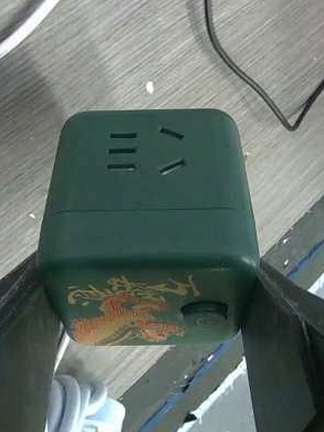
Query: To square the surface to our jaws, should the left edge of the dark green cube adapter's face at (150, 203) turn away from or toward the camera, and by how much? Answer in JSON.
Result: {"turn": "toward", "degrees": 1}
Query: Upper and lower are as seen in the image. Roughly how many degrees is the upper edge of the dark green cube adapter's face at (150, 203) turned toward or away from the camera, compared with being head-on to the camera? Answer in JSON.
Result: {"direction": "away", "degrees": 40}
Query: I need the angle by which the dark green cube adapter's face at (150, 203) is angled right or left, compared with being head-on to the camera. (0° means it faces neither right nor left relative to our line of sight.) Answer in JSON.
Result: {"direction": "left", "degrees": 2}
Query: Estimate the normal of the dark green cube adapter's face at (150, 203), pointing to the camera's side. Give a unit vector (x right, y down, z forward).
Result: x=-0.01, y=-0.62, z=-0.79
